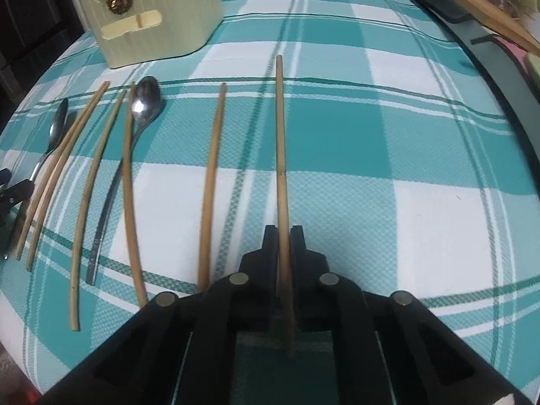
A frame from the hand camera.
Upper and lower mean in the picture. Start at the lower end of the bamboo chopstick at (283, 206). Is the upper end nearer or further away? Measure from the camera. Further away.
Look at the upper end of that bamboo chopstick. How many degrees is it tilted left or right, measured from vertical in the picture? 2 degrees left.
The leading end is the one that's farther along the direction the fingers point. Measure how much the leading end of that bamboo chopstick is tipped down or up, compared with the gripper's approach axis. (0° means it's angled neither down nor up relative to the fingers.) 42 degrees up.
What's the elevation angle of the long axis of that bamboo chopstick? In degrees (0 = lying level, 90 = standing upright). 1 degree.
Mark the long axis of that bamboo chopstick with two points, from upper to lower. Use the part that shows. (277, 55) and (288, 355)
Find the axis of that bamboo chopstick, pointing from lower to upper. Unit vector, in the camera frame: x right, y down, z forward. x=-0.01, y=-0.90, z=0.43
